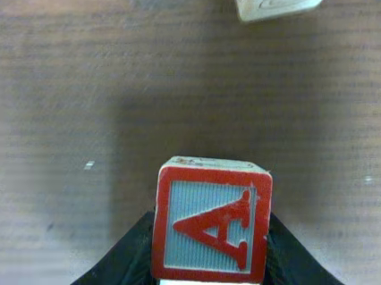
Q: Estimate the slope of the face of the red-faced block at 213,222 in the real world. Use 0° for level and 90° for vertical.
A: 4 degrees
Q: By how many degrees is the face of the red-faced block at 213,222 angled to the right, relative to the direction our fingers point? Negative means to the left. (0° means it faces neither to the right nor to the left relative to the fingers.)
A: 0
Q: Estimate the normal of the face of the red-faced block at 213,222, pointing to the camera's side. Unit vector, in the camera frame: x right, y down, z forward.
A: x=-0.05, y=0.00, z=-1.00
